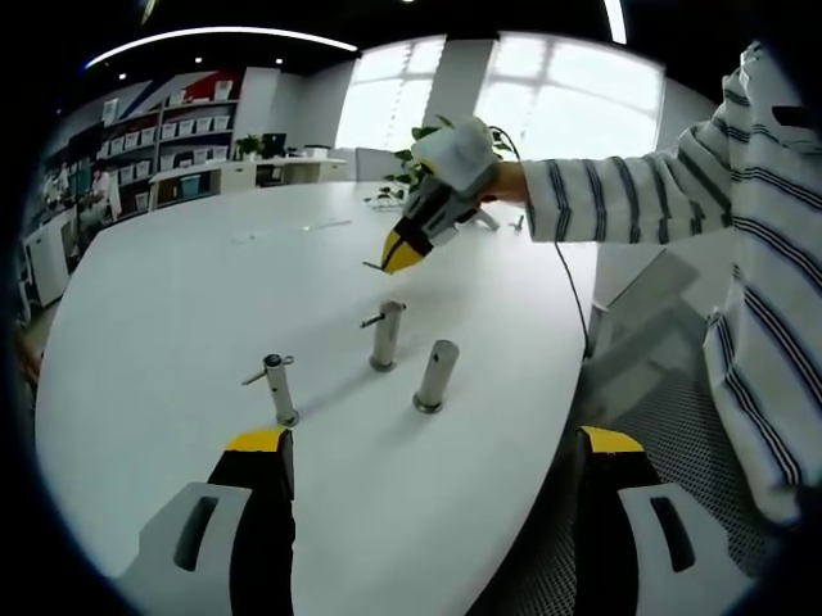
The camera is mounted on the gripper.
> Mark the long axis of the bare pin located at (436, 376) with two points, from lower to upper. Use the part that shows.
(423, 412) and (449, 340)
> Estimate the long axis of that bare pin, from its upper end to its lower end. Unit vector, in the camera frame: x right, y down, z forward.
(-0.19, 0.82, 0.54)
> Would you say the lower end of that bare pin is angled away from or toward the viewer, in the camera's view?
Away from the viewer
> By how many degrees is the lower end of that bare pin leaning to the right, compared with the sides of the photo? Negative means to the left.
-20
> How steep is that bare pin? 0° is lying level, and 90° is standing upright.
89°
